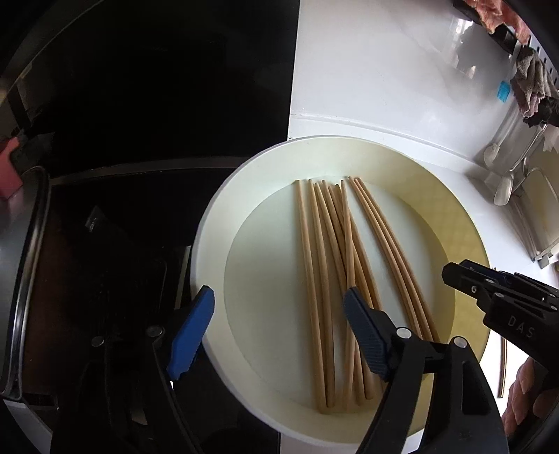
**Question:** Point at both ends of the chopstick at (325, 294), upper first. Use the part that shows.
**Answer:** (311, 179) and (330, 407)

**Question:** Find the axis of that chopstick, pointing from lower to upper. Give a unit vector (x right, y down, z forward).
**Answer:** [-0.02, -0.85, 0.52]

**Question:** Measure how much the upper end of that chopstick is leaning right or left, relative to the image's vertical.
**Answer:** left by 5°

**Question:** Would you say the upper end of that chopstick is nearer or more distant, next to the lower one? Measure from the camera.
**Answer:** more distant

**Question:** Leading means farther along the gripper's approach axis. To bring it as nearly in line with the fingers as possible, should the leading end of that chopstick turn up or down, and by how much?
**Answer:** turn it down by 45°

